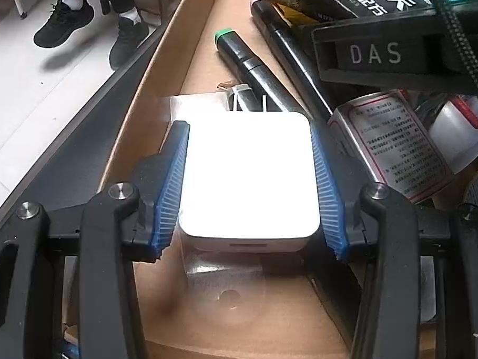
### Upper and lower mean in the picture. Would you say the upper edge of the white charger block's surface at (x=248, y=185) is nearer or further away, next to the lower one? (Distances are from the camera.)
Further away.

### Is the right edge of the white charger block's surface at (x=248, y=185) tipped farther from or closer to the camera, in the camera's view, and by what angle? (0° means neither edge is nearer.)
Farther by 3°.

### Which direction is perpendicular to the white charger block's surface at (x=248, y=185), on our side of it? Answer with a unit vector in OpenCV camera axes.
x=0.02, y=-0.37, z=-0.93

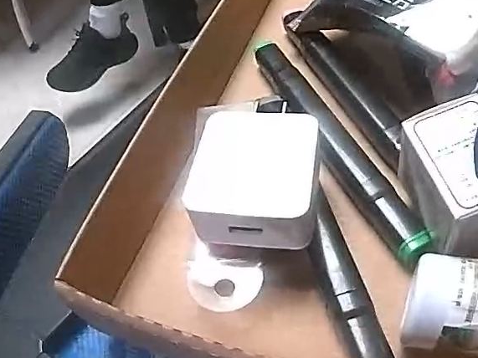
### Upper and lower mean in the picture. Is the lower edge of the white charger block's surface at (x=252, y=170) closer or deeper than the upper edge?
Closer.

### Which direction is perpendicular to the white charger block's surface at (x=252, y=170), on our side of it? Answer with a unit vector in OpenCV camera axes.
x=-0.16, y=-0.58, z=-0.80

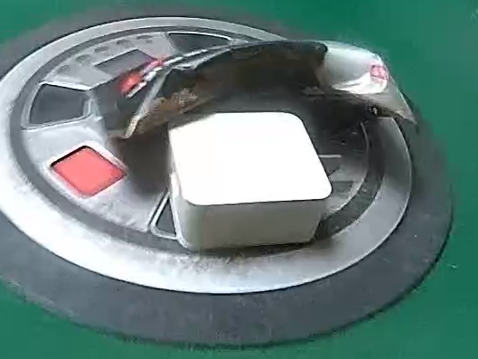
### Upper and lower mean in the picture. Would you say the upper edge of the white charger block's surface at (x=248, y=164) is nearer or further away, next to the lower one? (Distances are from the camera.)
Further away.

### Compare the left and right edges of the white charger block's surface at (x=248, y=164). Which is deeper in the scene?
Right.

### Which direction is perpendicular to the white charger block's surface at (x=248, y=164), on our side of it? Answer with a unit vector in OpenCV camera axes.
x=0.09, y=-0.70, z=-0.71

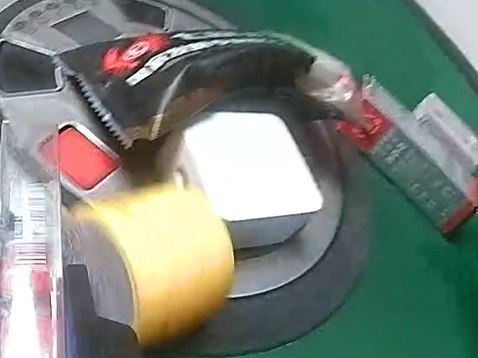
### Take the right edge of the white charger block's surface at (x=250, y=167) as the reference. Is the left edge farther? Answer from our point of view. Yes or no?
No.

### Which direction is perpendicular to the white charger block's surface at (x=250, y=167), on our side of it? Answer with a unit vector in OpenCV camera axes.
x=0.43, y=-0.58, z=-0.69

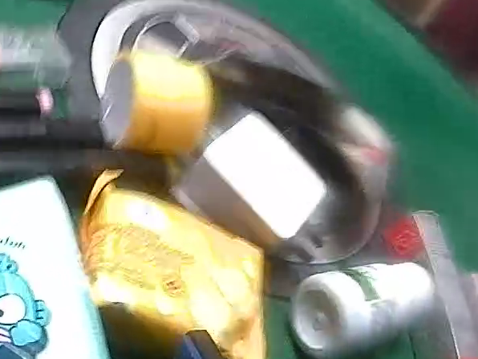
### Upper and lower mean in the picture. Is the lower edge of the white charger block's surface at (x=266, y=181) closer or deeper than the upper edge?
Closer.

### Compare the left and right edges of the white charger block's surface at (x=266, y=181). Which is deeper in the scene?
Right.

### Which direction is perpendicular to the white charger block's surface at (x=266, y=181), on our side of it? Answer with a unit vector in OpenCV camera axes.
x=0.48, y=-0.57, z=-0.67

